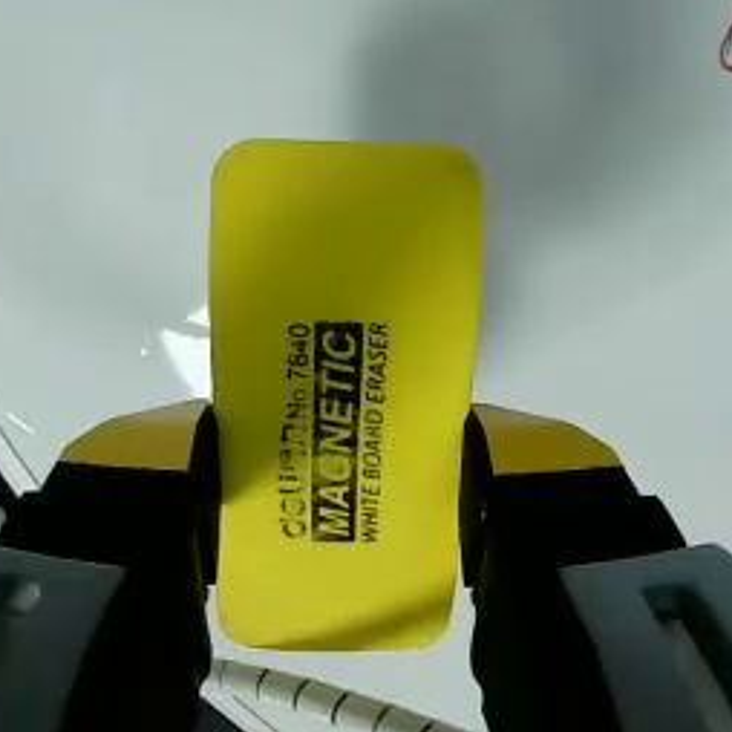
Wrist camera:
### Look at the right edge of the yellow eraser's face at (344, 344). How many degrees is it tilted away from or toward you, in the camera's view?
Away by 4°.

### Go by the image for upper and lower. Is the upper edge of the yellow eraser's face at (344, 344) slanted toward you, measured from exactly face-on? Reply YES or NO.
YES

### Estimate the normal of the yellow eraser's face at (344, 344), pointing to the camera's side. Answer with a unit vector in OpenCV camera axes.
(0.11, 0.22, -0.97)

